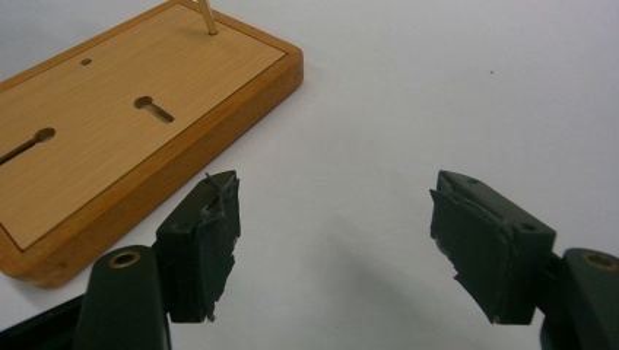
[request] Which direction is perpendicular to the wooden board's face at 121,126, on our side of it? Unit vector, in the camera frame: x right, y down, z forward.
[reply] x=0.00, y=-0.57, z=-0.82
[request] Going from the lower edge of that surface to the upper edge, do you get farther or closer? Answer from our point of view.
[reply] farther
